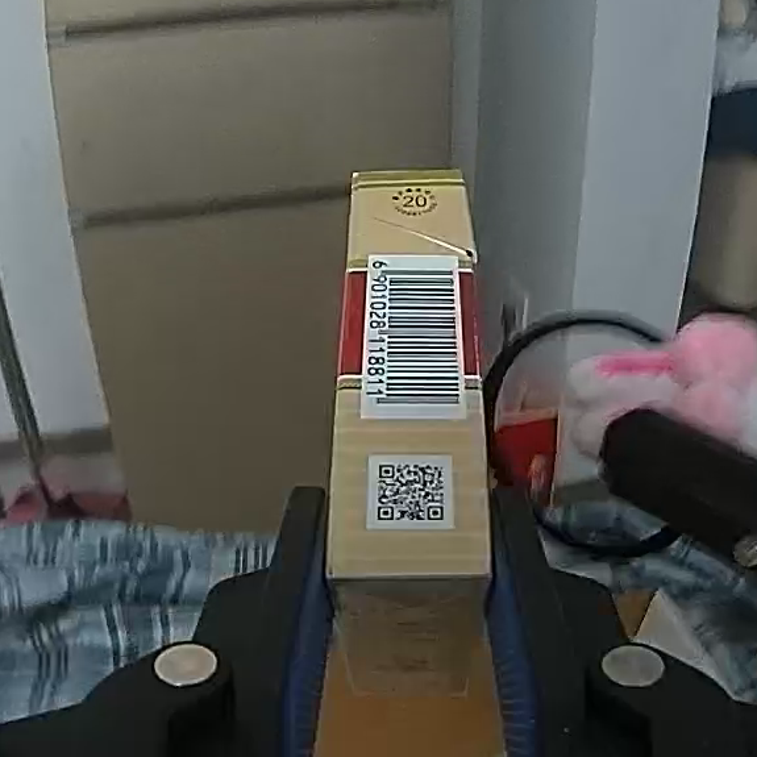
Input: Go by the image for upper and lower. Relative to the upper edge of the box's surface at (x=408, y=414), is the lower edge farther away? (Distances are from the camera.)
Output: No
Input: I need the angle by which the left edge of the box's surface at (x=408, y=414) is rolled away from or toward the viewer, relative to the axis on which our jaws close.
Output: Away by 1 deg
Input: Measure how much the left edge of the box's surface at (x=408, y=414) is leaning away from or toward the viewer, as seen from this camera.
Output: 0 deg
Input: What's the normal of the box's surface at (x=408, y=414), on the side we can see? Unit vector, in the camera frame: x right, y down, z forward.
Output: x=-0.03, y=-0.60, z=-0.80
